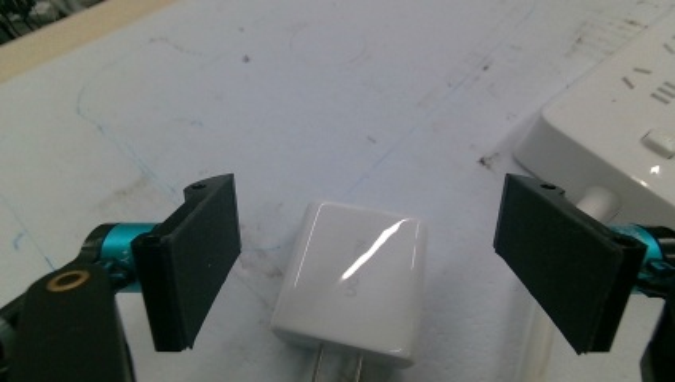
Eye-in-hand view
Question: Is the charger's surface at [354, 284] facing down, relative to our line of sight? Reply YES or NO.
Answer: NO

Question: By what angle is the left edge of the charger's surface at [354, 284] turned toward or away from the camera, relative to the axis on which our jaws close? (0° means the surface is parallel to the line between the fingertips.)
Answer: 0°

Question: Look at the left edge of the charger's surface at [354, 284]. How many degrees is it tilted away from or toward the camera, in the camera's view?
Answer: 2° toward the camera

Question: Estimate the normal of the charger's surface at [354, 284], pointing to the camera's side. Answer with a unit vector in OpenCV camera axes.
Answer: (0.00, -0.51, -0.86)

